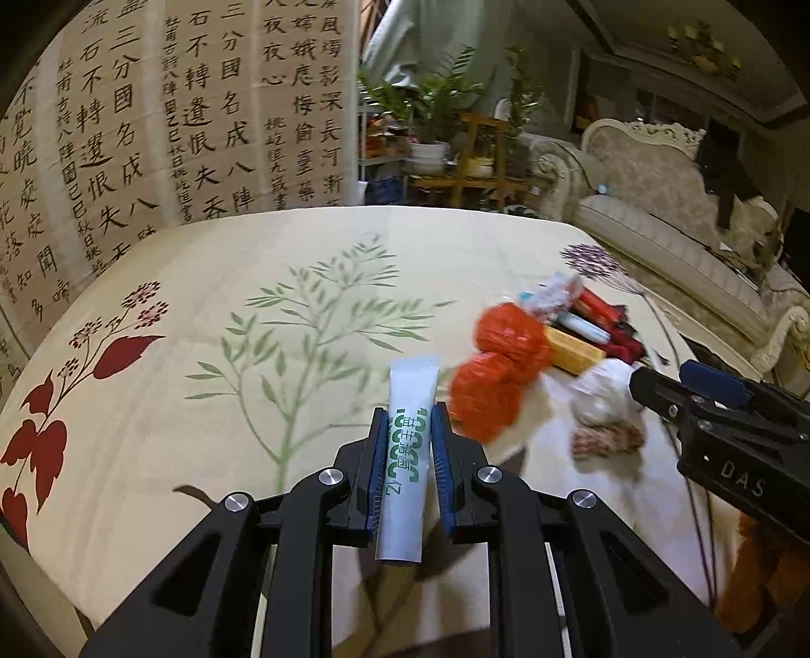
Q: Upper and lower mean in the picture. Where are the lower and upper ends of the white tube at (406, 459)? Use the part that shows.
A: (397, 562) and (415, 355)
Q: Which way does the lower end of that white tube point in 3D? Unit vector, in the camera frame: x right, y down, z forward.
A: [-0.08, 0.66, -0.75]
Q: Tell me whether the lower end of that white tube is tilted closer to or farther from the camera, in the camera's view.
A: closer
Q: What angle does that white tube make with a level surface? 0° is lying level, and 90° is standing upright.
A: 1 deg
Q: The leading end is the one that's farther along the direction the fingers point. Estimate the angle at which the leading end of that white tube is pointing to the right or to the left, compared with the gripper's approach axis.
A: 5 deg right
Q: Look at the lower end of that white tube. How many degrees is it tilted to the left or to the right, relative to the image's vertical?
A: 5 deg left
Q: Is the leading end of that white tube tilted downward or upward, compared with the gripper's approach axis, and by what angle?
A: 28 deg up
